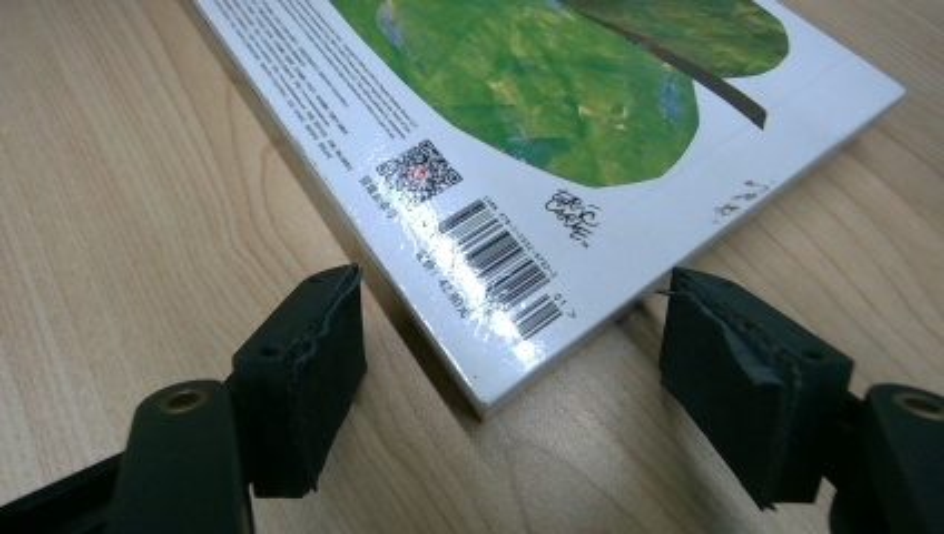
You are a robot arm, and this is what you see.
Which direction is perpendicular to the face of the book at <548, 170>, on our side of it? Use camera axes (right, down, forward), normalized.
x=-0.04, y=-0.40, z=-0.91
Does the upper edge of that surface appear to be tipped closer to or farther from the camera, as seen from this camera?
Farther.
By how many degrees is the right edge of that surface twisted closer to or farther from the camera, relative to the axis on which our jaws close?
3° closer.
